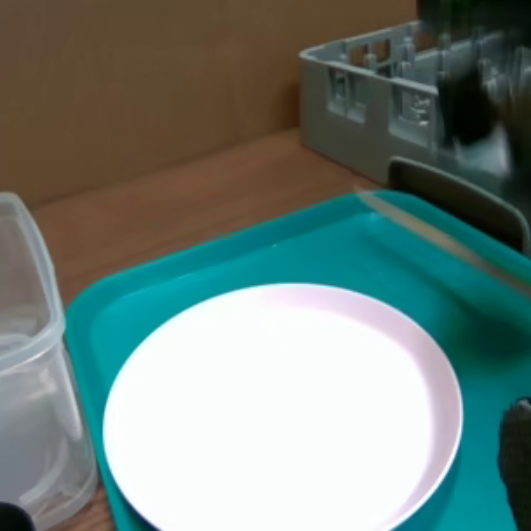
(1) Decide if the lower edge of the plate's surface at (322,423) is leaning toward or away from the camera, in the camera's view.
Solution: toward
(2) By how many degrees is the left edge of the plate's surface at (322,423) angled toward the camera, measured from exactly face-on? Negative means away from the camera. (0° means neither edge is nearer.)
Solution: -3
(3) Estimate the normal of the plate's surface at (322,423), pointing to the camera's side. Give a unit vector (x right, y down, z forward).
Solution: [-0.11, -0.82, -0.57]
